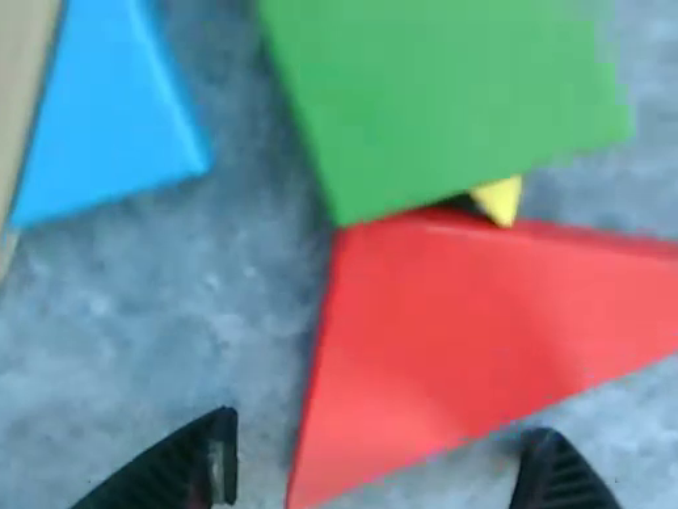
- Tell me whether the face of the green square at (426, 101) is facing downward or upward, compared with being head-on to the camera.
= downward
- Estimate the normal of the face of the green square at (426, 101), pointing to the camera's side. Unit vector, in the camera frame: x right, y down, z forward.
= [-0.01, 0.41, -0.91]
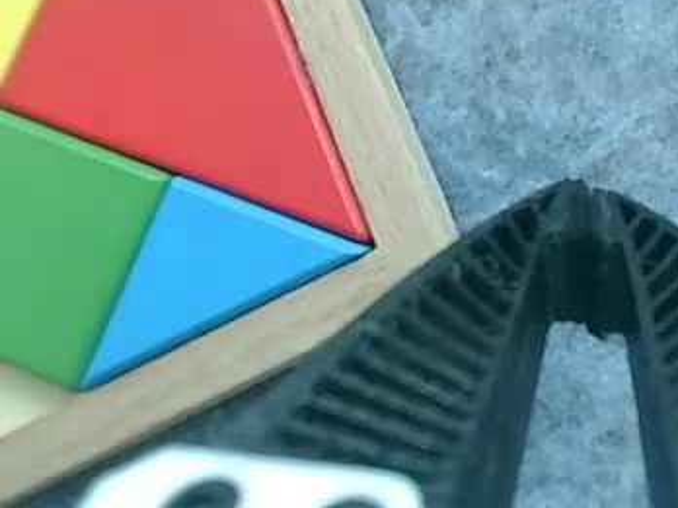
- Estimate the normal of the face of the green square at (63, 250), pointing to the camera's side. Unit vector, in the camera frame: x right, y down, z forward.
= [-0.37, 0.01, -0.93]
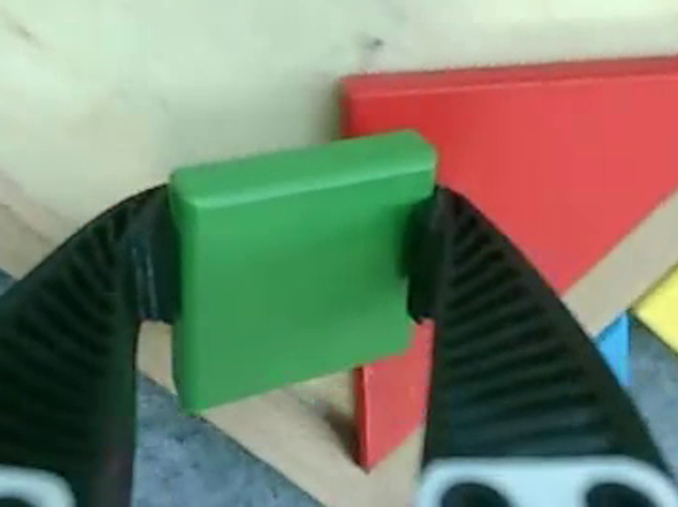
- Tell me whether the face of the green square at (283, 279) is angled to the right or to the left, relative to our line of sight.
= to the right
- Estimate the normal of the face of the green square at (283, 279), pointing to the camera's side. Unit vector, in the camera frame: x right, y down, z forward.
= [0.35, 0.57, -0.74]
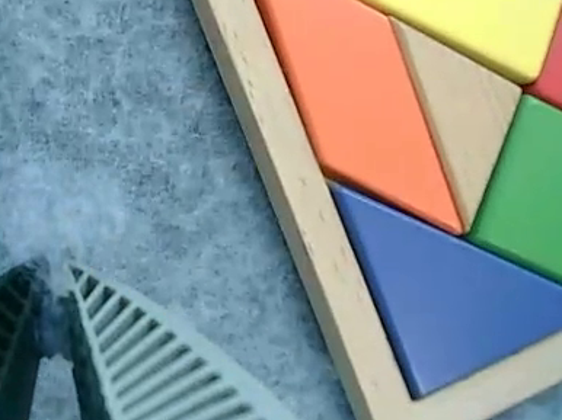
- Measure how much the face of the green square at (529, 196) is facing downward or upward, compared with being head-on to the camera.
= 1° upward
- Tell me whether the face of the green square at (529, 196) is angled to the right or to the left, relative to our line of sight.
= to the right
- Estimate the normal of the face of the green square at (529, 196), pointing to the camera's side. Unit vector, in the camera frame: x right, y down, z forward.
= [0.37, 0.01, -0.93]
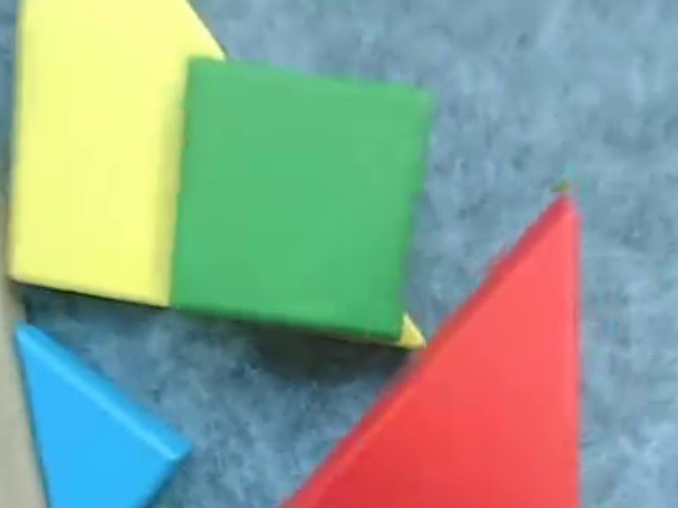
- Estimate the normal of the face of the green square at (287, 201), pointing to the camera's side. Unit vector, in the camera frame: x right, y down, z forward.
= [-0.06, 0.01, -1.00]
